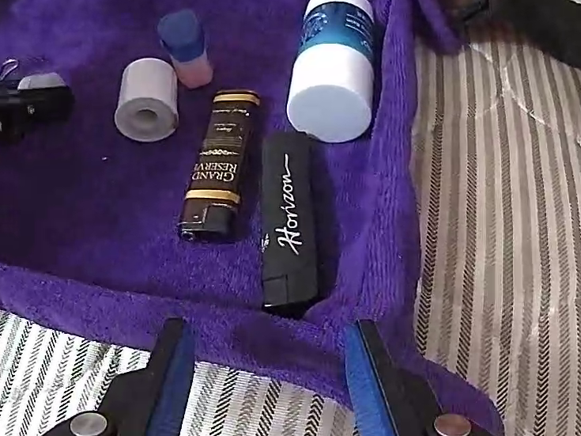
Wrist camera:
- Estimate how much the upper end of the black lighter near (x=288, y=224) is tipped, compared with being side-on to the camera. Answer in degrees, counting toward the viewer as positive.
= -33
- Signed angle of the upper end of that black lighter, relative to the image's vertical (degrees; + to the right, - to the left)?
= -3
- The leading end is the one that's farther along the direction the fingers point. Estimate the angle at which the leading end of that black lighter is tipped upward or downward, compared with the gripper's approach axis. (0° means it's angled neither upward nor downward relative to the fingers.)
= 41 degrees up
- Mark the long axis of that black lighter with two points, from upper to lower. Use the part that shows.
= (x=283, y=130) and (x=292, y=317)
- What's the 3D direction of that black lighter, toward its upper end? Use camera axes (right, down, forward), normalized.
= (-0.05, -0.84, 0.54)
